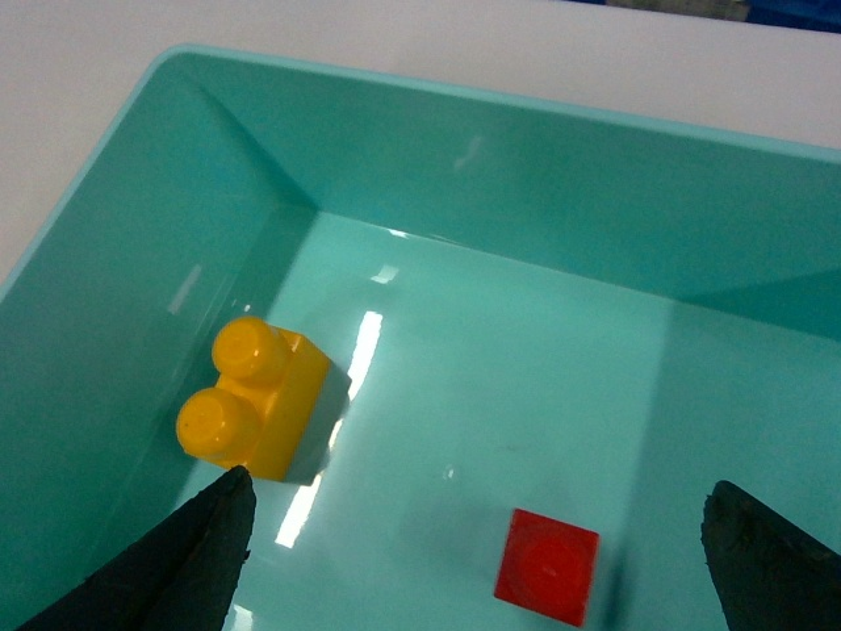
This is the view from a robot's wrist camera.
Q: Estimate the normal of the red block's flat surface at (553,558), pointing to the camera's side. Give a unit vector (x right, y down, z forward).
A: (-0.36, -0.42, -0.83)
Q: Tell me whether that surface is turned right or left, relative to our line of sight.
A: left
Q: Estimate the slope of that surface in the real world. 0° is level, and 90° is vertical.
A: 12°
